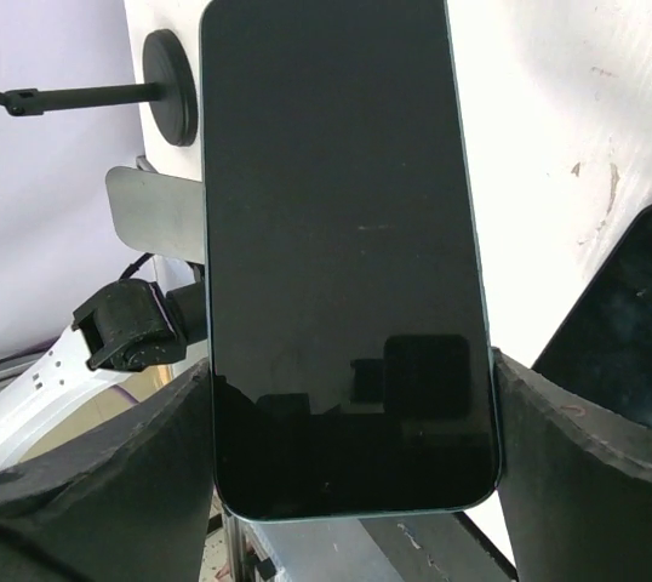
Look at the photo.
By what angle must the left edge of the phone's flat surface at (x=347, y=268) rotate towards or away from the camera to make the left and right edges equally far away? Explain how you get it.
Normal (right, down, forward): x=-0.10, y=-0.09, z=-0.99
Result: turn it 3 degrees towards the camera
